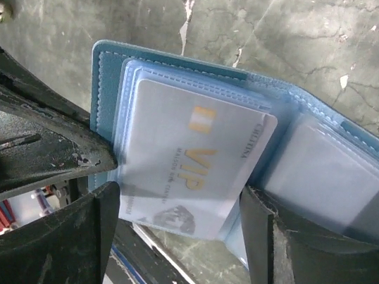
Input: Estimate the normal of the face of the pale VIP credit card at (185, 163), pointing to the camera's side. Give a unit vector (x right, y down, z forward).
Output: [-0.16, 0.58, -0.80]
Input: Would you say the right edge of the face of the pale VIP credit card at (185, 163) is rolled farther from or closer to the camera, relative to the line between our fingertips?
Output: Closer to the camera.
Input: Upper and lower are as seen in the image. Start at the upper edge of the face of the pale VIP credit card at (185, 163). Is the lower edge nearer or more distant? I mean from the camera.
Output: More distant.
